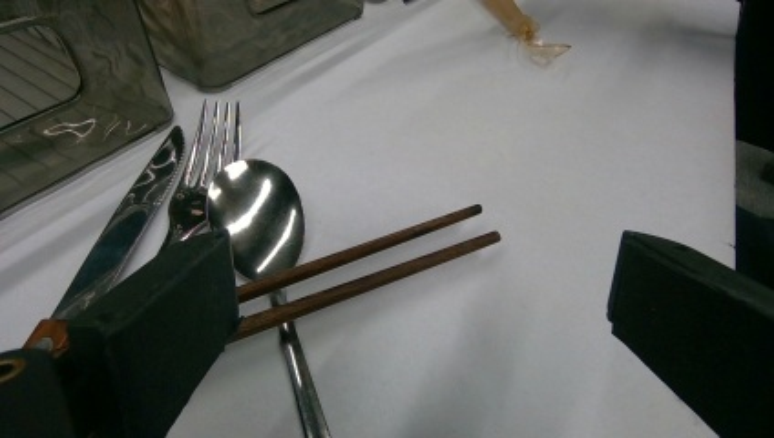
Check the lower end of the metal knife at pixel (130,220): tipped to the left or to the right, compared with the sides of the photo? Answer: Left
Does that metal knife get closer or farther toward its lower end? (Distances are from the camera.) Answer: Closer
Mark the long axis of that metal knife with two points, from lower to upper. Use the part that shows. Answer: (65,322) and (186,131)
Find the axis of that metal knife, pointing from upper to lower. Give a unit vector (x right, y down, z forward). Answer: [-0.03, 0.74, -0.68]
